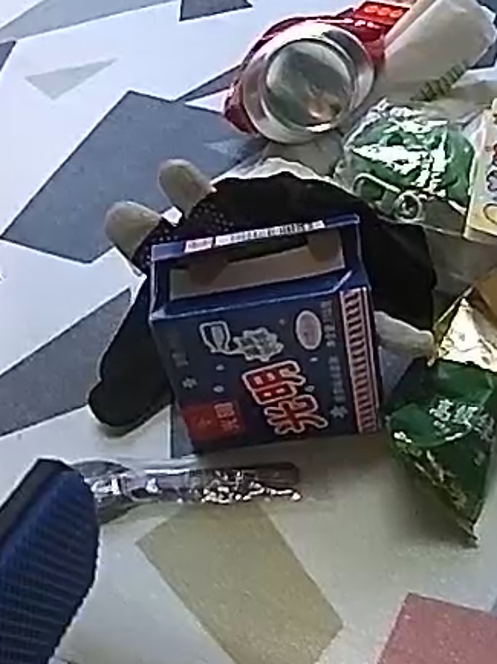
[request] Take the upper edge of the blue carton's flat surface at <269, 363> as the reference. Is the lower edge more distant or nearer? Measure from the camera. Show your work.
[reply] Normal (right, down, forward): x=0.05, y=0.73, z=-0.68
Result: More distant.
